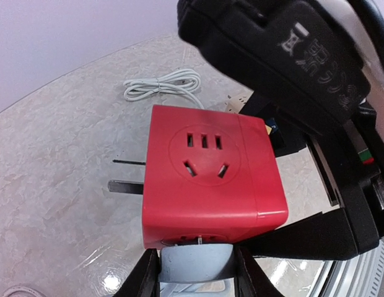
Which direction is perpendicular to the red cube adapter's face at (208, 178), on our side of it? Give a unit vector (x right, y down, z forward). x=0.15, y=-0.60, z=-0.79
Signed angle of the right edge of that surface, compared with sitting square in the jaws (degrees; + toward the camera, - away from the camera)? -10
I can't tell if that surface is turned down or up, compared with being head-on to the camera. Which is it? Up
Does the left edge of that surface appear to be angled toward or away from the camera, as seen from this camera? Toward
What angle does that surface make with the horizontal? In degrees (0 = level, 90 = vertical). 1°
